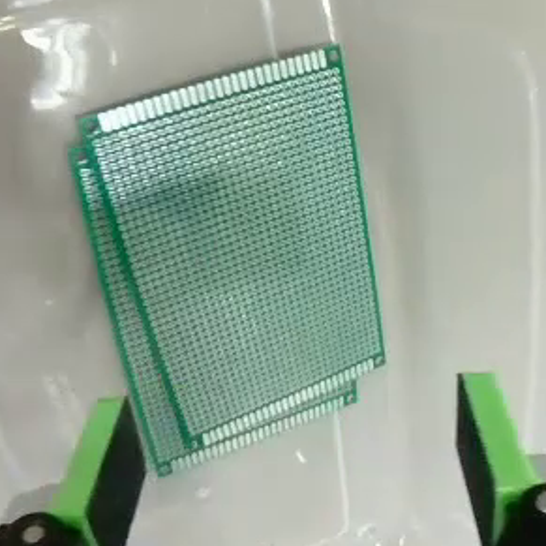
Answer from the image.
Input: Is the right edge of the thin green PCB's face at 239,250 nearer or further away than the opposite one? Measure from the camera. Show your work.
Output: Normal (right, down, forward): (0.39, 0.39, -0.83)
Result: further away
